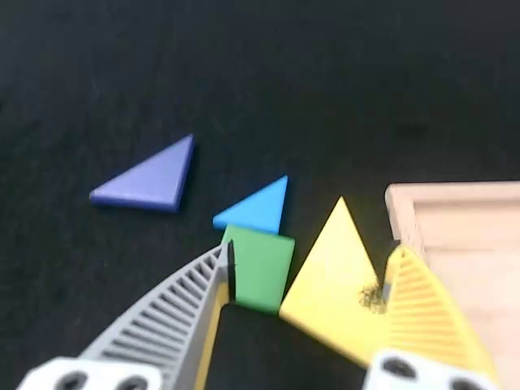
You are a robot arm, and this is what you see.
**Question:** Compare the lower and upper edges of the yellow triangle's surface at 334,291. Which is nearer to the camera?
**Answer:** Lower.

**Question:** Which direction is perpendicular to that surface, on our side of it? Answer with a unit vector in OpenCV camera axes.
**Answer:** x=0.04, y=-0.48, z=-0.87

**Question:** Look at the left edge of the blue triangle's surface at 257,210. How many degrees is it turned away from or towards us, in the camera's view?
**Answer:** Towards by 2°.

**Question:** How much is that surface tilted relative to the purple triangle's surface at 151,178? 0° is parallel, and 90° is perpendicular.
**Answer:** 1°.

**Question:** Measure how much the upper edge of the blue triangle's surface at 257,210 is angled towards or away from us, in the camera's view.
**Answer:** Away by 27°.

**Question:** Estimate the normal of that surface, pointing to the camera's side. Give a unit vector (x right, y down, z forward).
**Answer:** x=0.03, y=-0.49, z=-0.87

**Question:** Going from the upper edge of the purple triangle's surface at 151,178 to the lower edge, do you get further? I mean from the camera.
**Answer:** No.

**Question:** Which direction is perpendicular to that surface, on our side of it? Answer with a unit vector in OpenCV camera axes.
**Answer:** x=0.02, y=-0.49, z=-0.87

